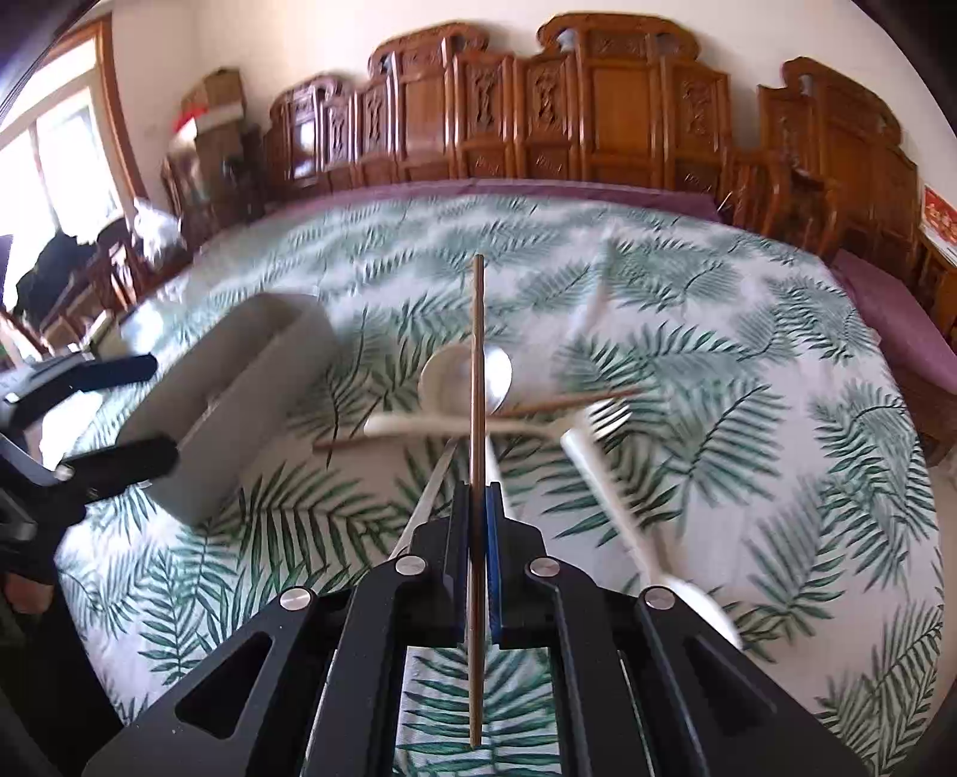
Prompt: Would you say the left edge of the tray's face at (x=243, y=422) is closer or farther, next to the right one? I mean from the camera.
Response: Closer.

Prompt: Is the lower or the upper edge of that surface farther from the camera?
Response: Lower.

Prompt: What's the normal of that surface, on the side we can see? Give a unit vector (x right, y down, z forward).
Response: [0.91, 0.22, -0.35]

